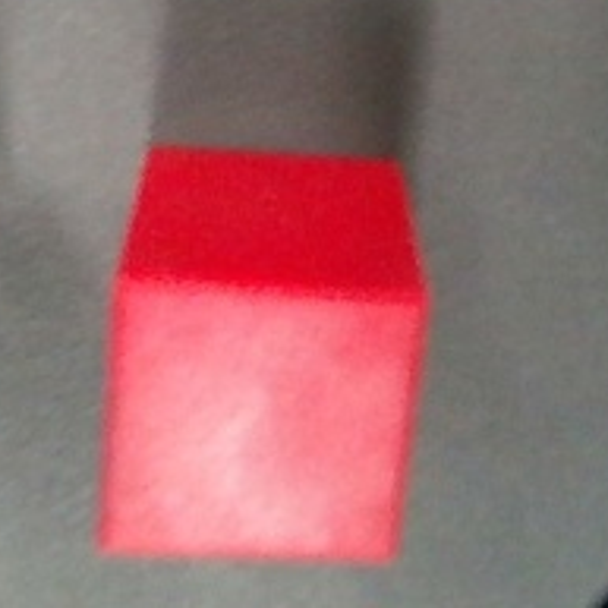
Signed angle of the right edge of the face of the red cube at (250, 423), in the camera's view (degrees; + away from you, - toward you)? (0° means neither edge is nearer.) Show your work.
Normal (right, down, forward): x=0.03, y=0.48, z=-0.87
Result: 0
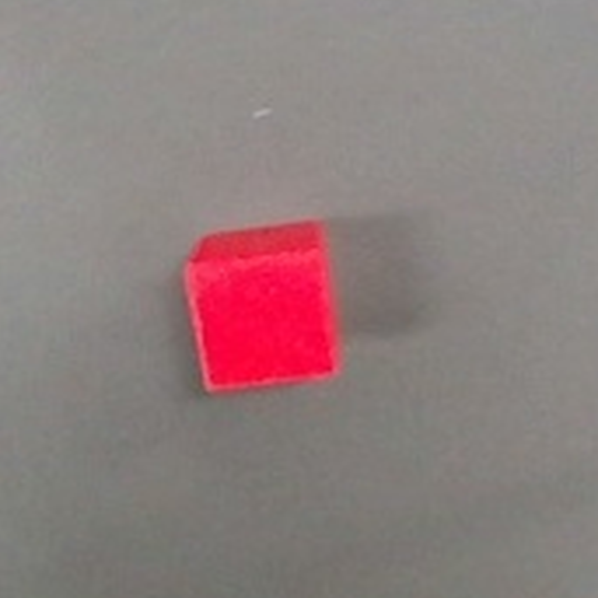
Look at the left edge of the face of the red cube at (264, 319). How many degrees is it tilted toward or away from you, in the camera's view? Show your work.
Normal (right, down, forward): x=-0.02, y=0.24, z=-0.97
Result: 3 degrees away.
